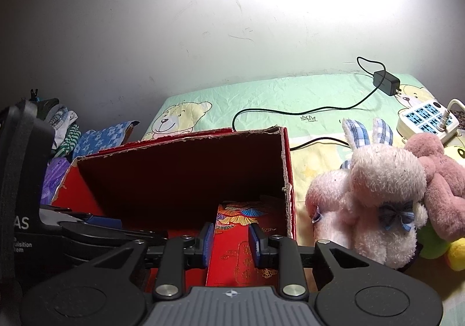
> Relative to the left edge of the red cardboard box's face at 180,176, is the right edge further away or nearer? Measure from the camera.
nearer
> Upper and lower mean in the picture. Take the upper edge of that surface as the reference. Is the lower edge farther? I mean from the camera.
yes
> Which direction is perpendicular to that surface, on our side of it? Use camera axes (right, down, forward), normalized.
(-0.08, 0.69, -0.72)
